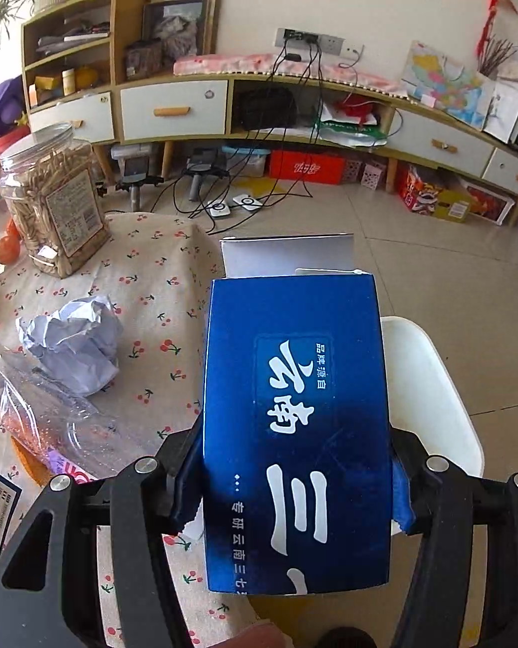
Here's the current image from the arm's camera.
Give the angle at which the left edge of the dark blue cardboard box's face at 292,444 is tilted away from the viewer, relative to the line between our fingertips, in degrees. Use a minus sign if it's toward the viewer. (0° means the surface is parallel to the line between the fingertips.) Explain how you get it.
Normal (right, down, forward): x=-0.11, y=-0.37, z=-0.92
Line between the fingertips: x=1.00, y=0.01, z=-0.09
Result: 2
